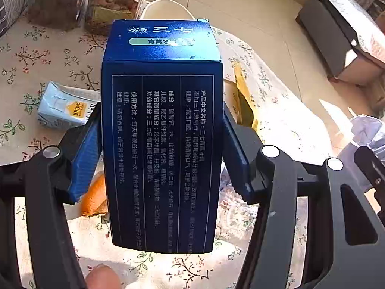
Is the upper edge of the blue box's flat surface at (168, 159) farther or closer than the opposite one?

Closer

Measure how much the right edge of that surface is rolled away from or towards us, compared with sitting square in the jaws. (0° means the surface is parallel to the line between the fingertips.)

1° towards us

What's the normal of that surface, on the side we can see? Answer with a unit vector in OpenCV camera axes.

x=0.13, y=0.28, z=-0.95

